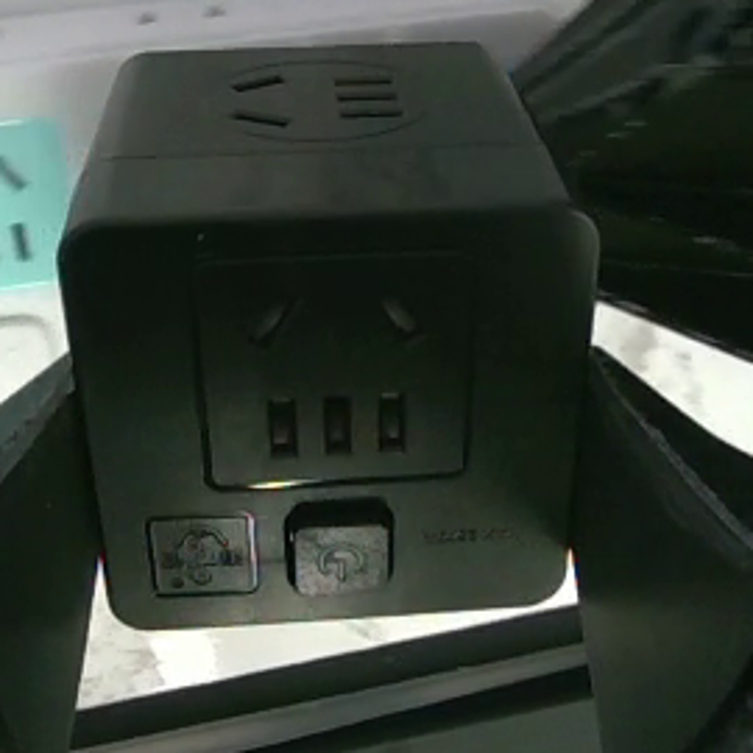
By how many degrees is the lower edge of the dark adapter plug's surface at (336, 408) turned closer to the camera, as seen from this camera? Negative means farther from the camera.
-34
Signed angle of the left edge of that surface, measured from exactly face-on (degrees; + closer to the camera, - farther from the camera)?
4
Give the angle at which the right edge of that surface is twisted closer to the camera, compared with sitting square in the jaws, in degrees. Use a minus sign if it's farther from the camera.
-4
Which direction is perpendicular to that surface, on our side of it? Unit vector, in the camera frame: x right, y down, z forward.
(0.09, 0.54, -0.84)
